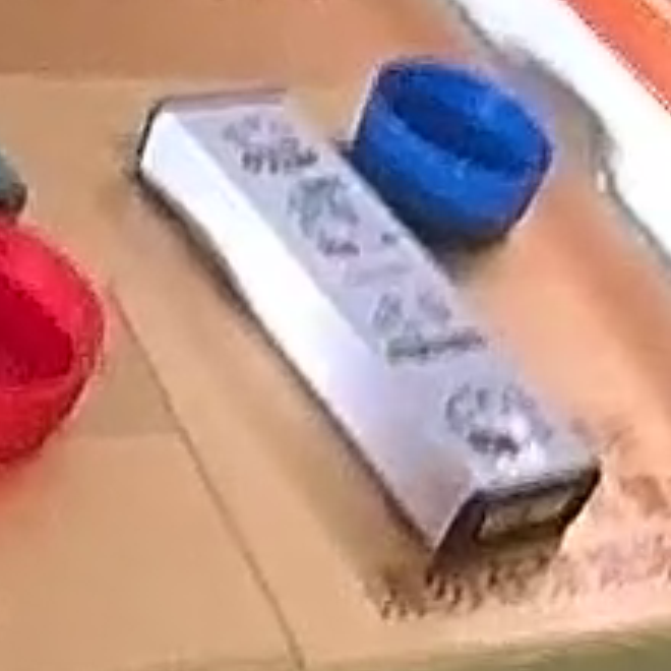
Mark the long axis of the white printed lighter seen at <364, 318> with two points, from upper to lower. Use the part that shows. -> <179, 90> and <539, 553>
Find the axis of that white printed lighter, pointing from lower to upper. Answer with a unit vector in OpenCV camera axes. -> (-0.52, -0.67, 0.52)
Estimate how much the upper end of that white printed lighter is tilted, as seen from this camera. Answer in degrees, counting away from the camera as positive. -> 32
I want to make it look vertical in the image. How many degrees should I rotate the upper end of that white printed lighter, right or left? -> Turn it 38 degrees right
